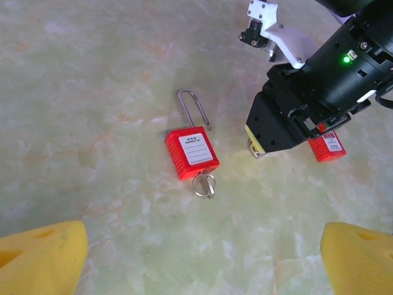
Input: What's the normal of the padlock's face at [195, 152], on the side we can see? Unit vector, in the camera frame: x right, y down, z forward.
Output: x=0.39, y=-0.45, z=-0.80
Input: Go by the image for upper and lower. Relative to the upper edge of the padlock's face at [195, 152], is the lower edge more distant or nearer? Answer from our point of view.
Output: Nearer
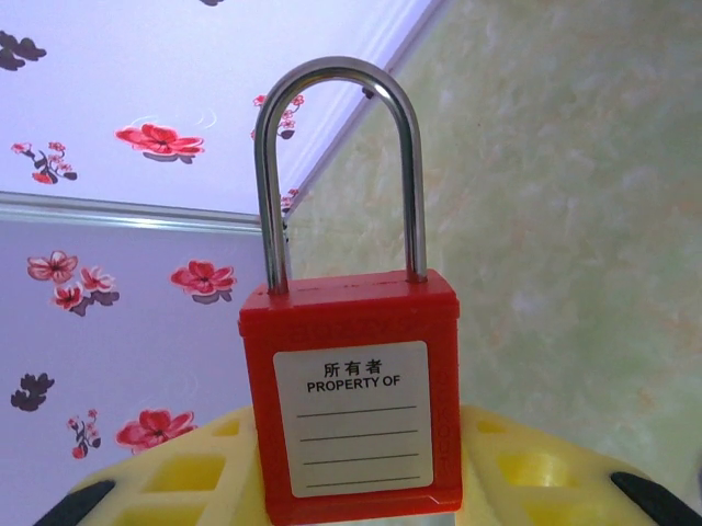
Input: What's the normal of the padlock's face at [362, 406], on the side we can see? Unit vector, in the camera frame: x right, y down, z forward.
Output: x=0.00, y=0.18, z=-0.98
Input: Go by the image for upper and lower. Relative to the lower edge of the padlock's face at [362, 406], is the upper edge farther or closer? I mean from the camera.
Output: Closer
